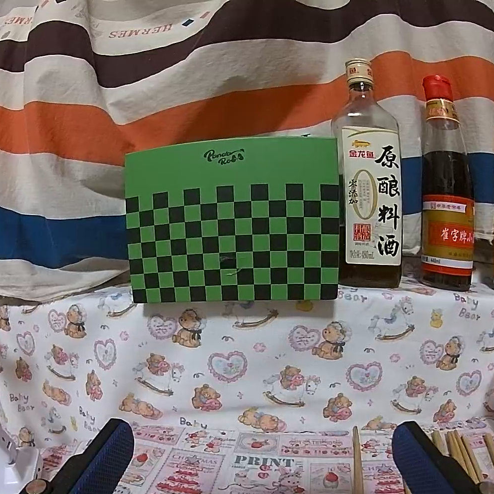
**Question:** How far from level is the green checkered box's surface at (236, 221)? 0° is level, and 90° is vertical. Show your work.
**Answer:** Normal (right, down, forward): x=-0.09, y=0.08, z=-0.99
Up: x=-0.02, y=-1.00, z=-0.01
Result: 86 degrees

